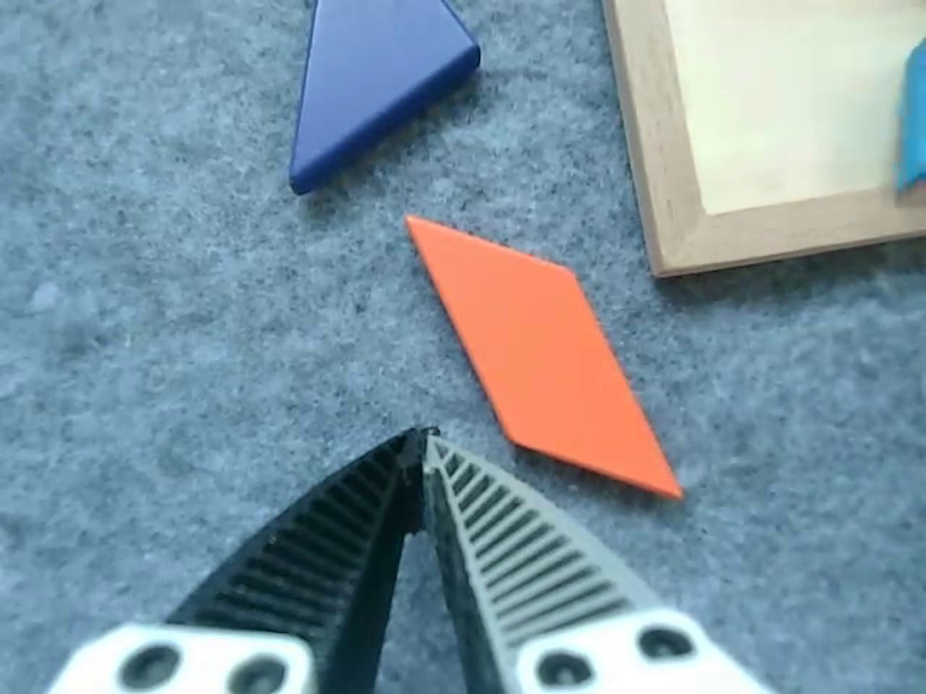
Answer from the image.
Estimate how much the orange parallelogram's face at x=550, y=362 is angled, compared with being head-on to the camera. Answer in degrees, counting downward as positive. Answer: -2
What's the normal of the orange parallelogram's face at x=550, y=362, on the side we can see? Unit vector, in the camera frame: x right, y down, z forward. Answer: [-0.03, -0.05, -1.00]
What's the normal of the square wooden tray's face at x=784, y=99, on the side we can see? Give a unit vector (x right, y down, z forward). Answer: [-0.03, -0.05, -1.00]
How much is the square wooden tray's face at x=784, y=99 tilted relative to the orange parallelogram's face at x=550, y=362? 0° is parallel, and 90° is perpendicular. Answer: 0 deg
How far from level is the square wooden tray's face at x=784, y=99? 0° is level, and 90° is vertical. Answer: 1 deg
